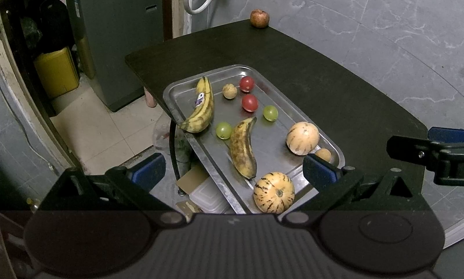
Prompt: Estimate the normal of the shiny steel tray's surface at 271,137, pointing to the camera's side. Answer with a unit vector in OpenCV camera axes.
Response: (0.12, -0.60, -0.79)

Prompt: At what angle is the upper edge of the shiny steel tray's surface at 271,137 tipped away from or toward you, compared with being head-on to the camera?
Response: 39 degrees away.

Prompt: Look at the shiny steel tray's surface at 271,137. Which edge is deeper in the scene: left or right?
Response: Right.

